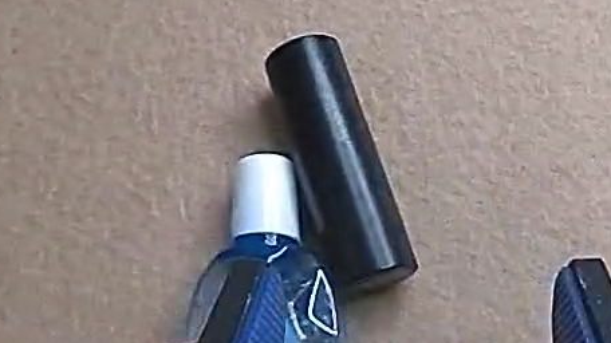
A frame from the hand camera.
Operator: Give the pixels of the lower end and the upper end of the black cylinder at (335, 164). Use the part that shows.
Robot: (377, 291) and (296, 36)
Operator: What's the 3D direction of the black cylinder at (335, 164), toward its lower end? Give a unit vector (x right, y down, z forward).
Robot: x=0.27, y=0.91, z=-0.30
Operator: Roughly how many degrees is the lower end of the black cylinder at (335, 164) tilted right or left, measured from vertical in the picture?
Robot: Right by 18°
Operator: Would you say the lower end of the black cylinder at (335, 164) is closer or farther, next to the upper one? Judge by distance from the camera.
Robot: Closer
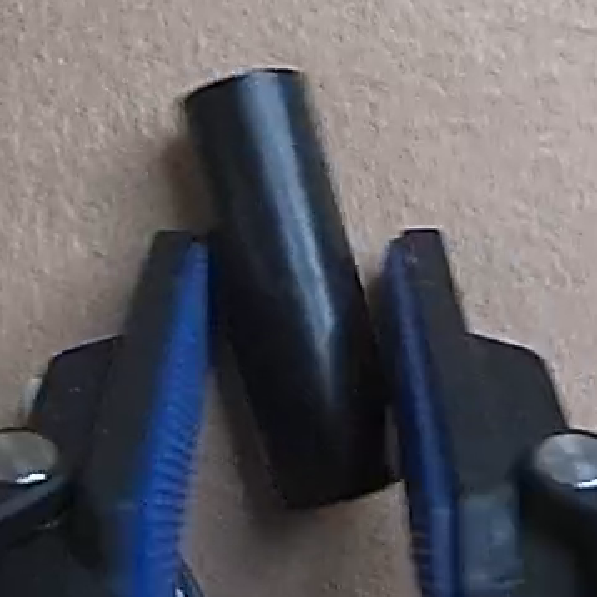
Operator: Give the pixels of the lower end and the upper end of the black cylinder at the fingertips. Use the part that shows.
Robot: (341, 501) and (242, 73)
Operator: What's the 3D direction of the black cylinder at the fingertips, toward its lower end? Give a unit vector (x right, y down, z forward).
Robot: x=0.22, y=0.97, z=0.02
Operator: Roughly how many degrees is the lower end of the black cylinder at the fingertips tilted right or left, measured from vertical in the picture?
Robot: Right by 13°
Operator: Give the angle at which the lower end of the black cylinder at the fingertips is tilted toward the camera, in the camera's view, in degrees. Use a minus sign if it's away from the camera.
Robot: -1
